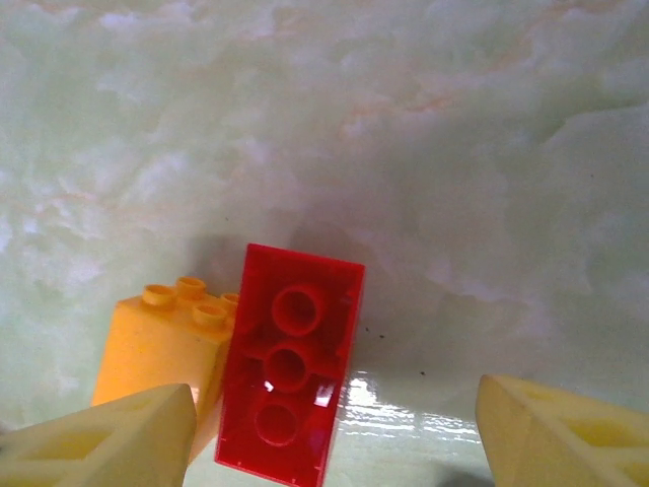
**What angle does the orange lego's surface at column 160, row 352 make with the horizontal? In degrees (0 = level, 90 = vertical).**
2 degrees

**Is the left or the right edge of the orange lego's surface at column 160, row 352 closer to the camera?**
The right edge

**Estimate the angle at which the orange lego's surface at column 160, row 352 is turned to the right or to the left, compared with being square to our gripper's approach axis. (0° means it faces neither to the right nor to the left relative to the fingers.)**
To the left by 10 degrees

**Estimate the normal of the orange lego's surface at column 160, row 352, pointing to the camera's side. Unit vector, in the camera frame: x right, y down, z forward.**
x=-0.18, y=0.05, z=-0.98

